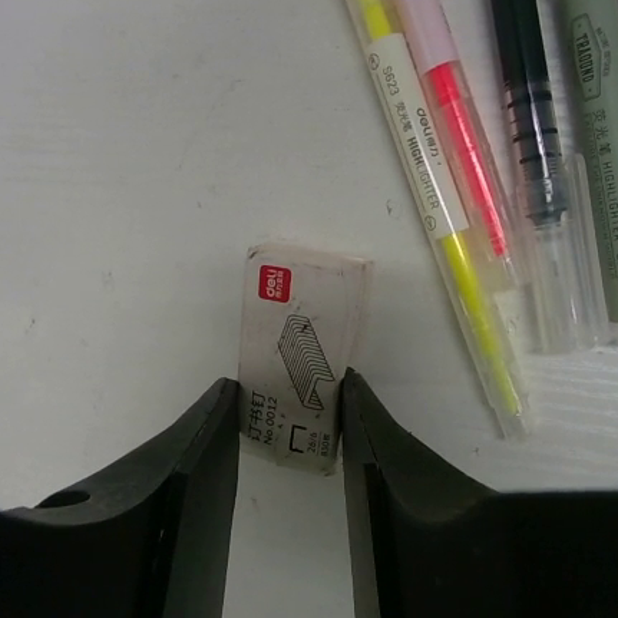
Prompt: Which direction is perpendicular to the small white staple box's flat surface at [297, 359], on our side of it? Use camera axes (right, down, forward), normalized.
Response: x=-0.28, y=0.13, z=-0.95

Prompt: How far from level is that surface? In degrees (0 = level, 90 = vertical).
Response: 2°

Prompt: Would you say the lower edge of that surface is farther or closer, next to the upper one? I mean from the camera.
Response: farther

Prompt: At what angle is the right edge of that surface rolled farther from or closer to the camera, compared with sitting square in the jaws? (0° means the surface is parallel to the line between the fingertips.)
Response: closer by 15°

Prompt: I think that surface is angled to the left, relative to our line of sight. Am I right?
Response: yes

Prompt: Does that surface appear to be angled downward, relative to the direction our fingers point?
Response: no

